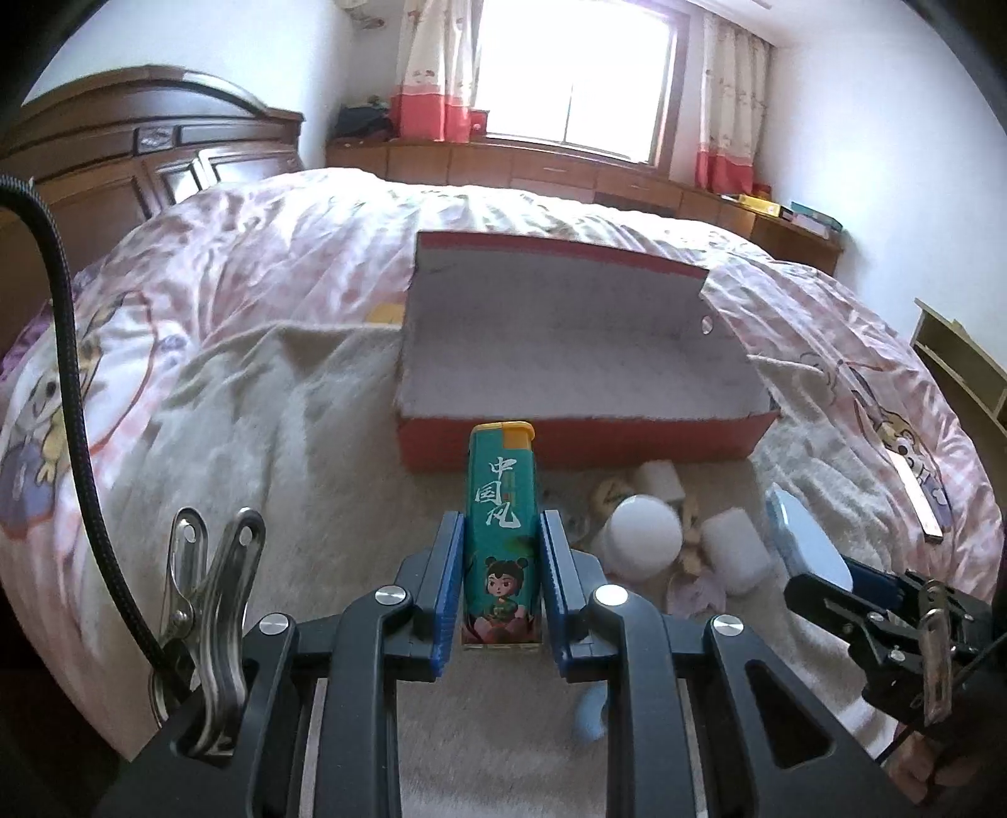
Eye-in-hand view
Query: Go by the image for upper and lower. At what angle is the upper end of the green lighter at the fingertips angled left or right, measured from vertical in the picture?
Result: 1° left
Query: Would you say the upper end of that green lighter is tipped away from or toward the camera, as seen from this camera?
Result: Away
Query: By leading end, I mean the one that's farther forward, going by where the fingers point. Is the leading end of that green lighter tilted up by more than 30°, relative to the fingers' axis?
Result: Yes
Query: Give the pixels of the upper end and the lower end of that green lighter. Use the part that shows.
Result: (x=501, y=421) and (x=504, y=645)
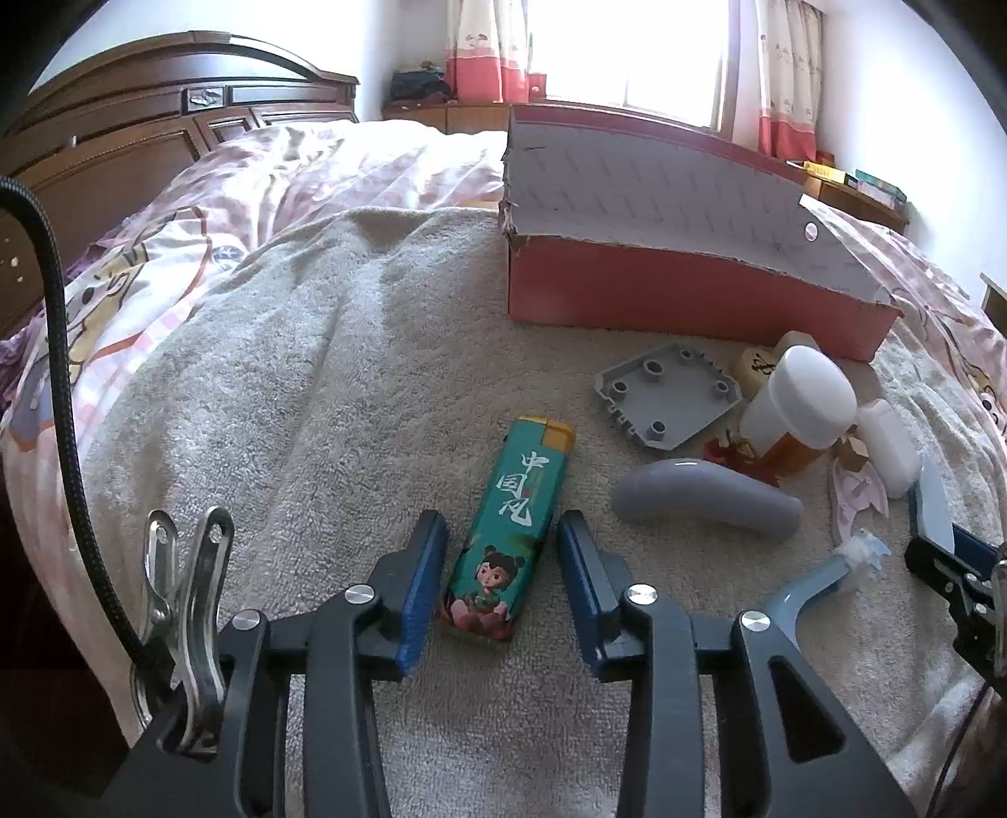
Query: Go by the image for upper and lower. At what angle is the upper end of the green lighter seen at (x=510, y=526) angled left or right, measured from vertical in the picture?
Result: 20° right
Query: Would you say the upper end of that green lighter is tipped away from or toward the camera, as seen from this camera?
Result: Away
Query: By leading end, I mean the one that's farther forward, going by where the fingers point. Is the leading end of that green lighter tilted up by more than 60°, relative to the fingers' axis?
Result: No
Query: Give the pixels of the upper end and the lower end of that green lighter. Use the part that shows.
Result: (x=549, y=417) and (x=468, y=634)
